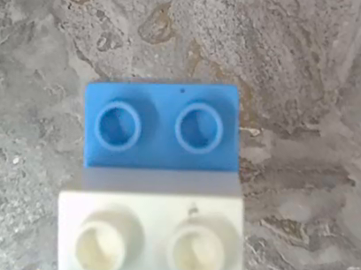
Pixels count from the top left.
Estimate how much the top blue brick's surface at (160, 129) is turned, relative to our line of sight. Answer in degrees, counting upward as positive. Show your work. Normal (right, down, forward): [0.05, -0.10, -0.99]
Result: 6
